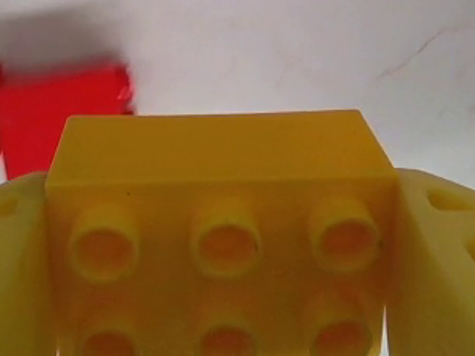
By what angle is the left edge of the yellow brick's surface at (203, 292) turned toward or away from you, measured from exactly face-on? 3 degrees toward me.
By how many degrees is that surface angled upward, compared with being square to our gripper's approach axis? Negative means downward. 14
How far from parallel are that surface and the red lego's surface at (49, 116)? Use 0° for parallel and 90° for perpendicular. 13 degrees.
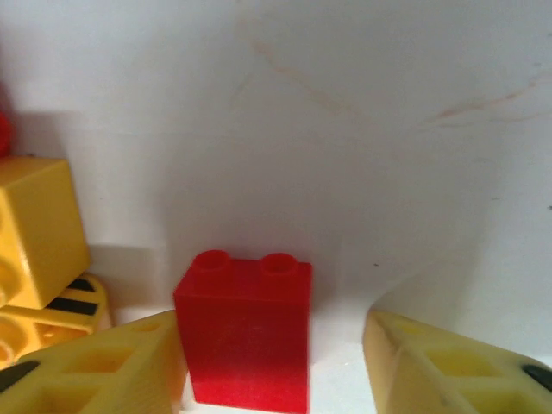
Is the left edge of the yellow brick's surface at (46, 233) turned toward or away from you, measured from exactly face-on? Toward me.
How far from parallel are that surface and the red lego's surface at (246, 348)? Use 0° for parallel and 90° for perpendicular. 87 degrees.
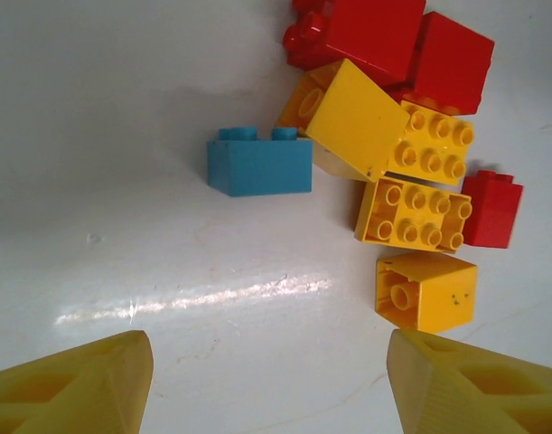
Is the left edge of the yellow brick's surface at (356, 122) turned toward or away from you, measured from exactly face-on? Toward me.
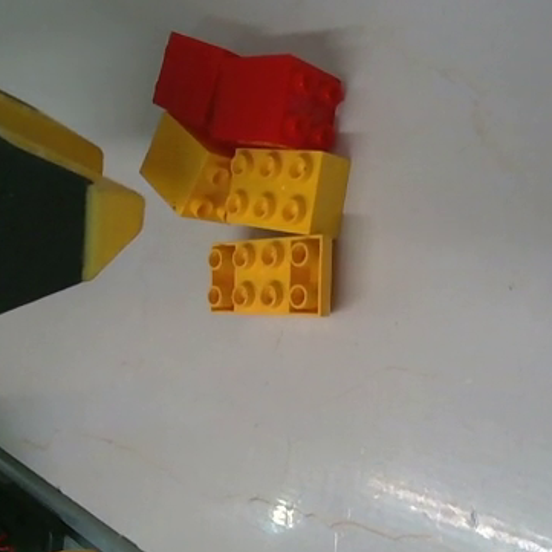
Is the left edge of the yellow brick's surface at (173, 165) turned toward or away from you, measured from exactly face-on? Away from me.
